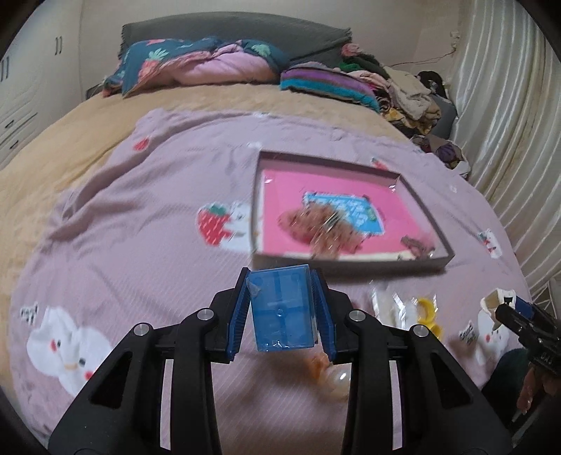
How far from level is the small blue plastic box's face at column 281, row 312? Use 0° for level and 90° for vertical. 26°
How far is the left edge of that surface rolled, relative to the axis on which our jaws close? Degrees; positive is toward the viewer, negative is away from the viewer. -2
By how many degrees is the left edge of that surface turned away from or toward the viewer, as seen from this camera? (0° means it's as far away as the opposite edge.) 1° away
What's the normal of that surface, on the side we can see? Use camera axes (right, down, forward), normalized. x=-0.02, y=-0.31, z=-0.95
